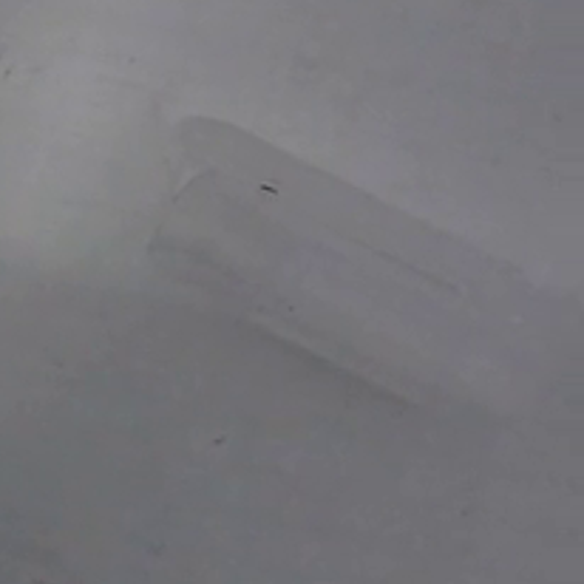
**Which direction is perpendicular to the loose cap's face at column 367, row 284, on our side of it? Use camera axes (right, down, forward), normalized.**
x=0.30, y=0.34, z=-0.89

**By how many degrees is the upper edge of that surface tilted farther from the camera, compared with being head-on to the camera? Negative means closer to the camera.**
-21

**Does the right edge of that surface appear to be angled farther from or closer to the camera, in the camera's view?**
farther from the camera

